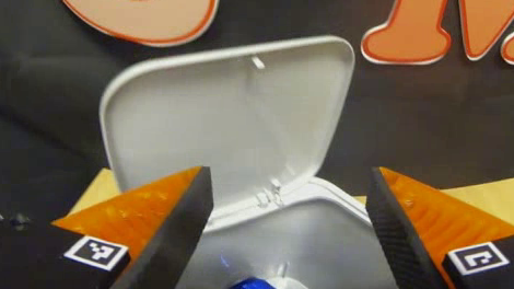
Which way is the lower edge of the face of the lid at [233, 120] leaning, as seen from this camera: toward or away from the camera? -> away from the camera
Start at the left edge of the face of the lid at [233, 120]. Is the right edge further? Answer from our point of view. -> yes
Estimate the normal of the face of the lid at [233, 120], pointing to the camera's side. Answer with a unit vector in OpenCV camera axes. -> [0.53, 0.62, -0.58]
